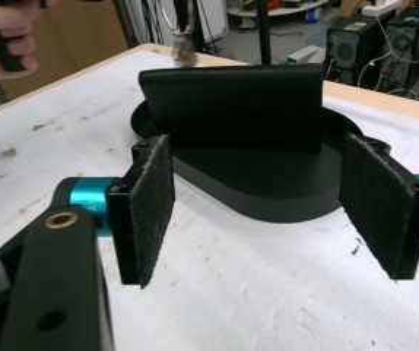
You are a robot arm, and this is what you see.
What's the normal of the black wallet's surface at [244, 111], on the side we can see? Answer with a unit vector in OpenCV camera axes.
(-0.30, 0.68, -0.67)

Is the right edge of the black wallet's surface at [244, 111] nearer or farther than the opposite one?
nearer

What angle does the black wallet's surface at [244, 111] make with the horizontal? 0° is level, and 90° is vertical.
88°

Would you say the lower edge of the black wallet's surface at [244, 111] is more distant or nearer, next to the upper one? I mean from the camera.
more distant

